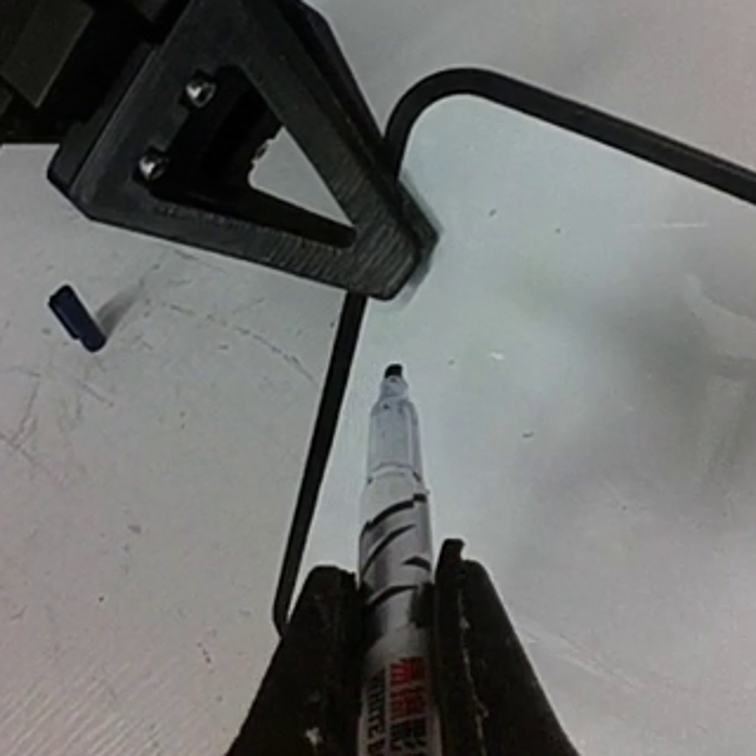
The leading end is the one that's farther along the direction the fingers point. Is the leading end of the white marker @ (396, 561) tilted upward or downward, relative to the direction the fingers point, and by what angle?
downward by 7 degrees

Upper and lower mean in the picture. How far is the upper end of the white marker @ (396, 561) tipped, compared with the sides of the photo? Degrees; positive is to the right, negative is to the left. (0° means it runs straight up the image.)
-1

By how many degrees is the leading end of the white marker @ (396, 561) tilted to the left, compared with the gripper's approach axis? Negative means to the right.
0

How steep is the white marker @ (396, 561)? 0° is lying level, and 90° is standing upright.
30 degrees

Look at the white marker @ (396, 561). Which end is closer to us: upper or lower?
the lower end

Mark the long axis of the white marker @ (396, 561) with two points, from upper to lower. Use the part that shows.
(393, 367) and (399, 755)

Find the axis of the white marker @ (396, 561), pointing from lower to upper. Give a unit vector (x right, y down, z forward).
(0.01, -0.54, 0.84)

